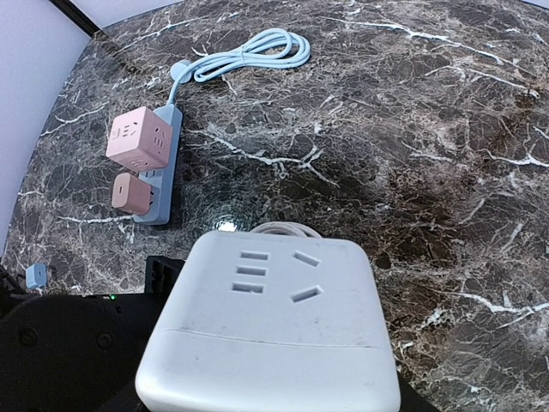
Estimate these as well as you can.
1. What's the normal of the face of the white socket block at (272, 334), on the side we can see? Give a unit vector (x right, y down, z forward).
(0.04, -0.86, -0.51)
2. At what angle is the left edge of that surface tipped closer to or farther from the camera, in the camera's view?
3° closer
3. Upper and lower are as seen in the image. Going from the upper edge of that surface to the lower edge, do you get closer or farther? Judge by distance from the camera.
Closer
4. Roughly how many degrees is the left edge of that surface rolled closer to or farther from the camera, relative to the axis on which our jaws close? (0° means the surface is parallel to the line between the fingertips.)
2° closer
